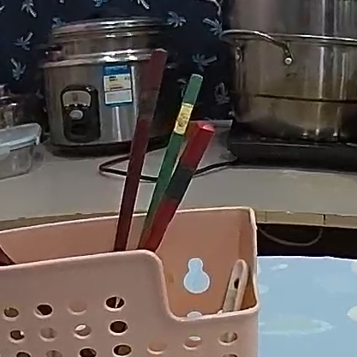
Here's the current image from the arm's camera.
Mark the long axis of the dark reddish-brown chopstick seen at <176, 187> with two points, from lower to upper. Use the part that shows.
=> <147, 251> and <207, 123>
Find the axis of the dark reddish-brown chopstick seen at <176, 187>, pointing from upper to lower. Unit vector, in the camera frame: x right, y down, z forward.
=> [-0.36, 0.80, 0.49]
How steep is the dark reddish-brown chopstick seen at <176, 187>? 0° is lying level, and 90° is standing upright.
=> 60°.
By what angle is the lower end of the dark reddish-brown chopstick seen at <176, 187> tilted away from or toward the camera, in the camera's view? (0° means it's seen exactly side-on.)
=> Away by 31°.
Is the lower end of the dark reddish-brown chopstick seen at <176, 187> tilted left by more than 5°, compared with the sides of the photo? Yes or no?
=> Yes.
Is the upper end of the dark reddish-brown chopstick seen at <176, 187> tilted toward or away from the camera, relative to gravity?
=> Toward.
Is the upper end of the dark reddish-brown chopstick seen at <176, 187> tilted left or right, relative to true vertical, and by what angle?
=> Right by 25°.
